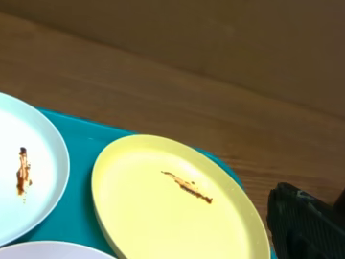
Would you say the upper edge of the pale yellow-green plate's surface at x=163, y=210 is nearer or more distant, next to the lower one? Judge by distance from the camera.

more distant

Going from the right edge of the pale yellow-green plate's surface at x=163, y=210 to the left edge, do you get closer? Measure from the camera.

yes

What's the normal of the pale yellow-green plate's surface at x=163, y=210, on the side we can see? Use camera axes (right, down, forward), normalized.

(0.43, -0.73, -0.53)

